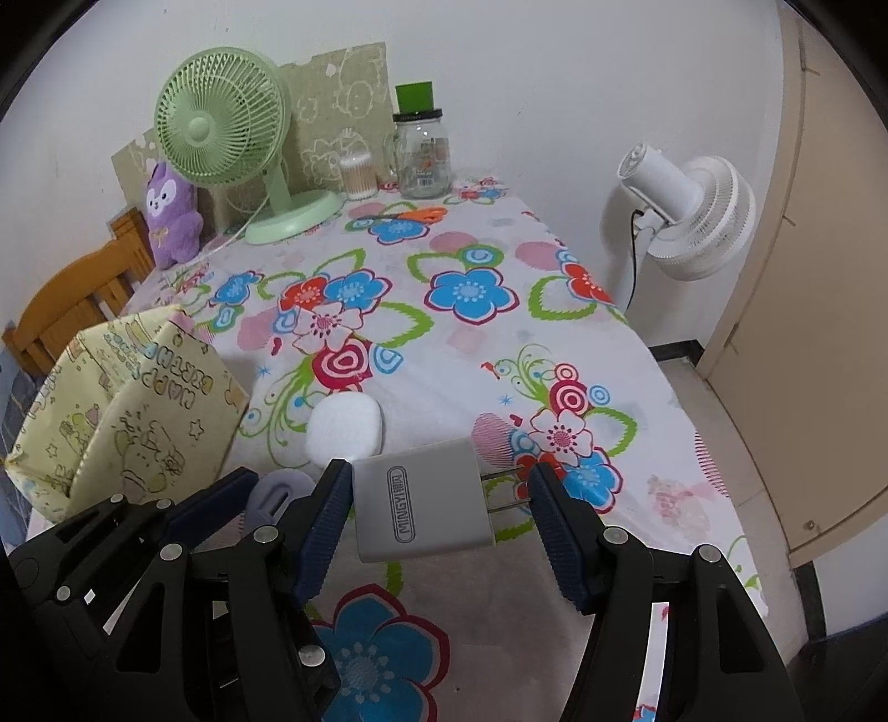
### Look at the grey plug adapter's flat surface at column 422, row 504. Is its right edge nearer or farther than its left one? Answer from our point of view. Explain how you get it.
Normal (right, down, forward): (-0.16, -0.59, -0.79)
Result: nearer

